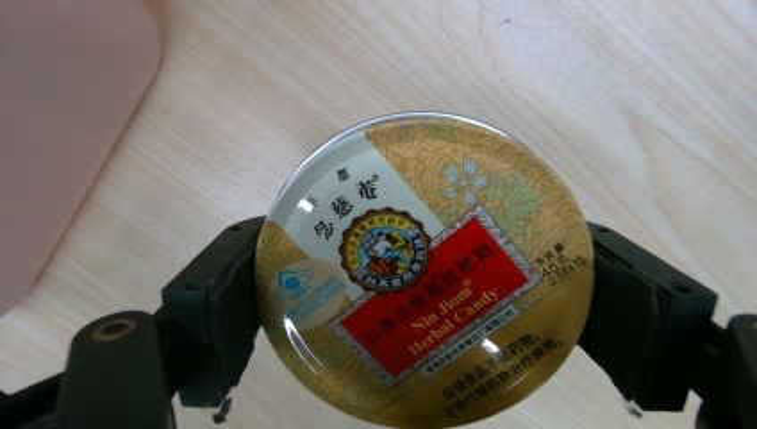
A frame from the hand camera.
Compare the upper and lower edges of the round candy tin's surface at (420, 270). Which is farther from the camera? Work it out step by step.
Normal (right, down, forward): (-0.02, 0.24, -0.97)
Result: lower

